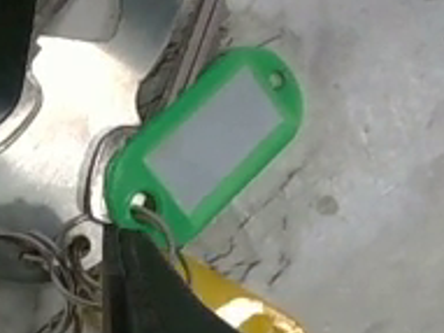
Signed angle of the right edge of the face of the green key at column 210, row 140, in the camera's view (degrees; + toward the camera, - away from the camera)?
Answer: -29
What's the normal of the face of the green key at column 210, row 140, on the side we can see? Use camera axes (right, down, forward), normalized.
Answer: [0.49, -0.09, -0.86]
